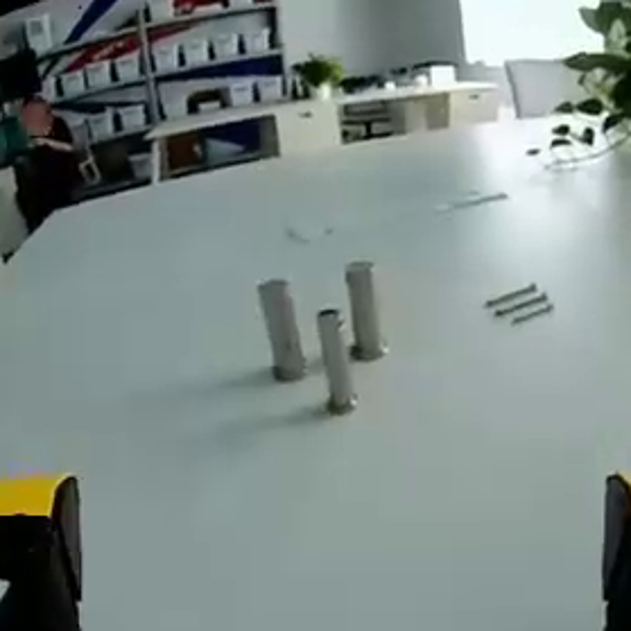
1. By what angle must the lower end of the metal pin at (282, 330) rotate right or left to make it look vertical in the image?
Turn it 11° left
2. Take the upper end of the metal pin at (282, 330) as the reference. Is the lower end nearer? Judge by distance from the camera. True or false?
False
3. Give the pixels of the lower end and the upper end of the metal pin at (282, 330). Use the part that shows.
(292, 381) and (272, 279)
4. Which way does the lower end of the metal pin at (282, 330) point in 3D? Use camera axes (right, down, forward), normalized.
x=0.14, y=0.88, z=0.45
